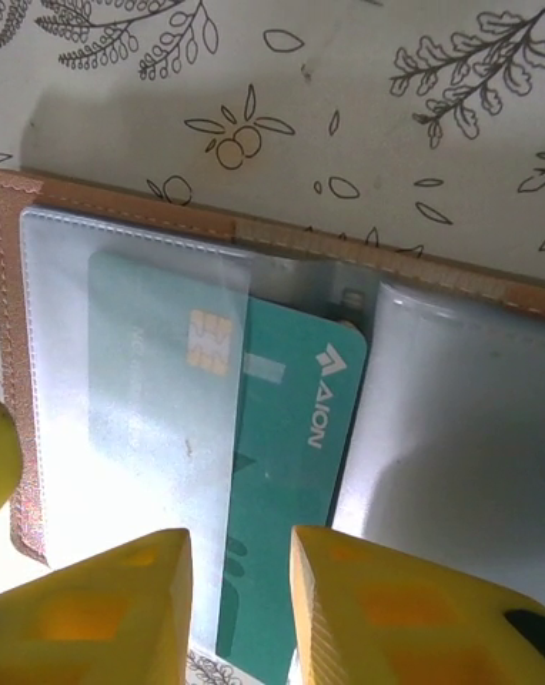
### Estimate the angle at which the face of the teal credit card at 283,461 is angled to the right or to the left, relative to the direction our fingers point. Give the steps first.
Normal (right, down, forward): [-0.38, 0.36, -0.85]
Fingers: [-0.07, -0.42, 0.90]
Result: 26 deg left

